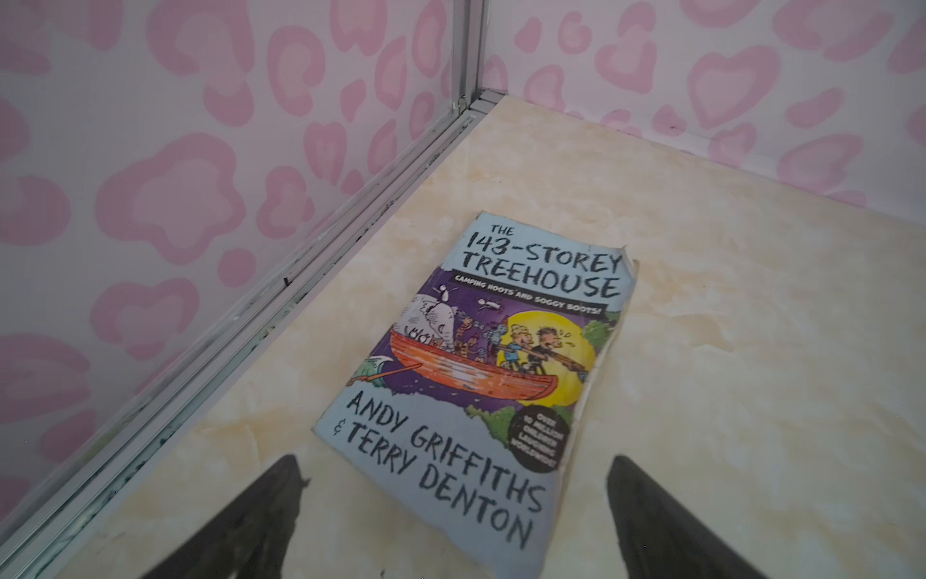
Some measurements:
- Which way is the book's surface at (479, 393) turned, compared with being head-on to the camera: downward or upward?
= Up
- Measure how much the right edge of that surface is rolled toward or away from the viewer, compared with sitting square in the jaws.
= 6 degrees toward
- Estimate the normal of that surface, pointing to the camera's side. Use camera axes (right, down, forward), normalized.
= (-0.08, -0.64, -0.76)
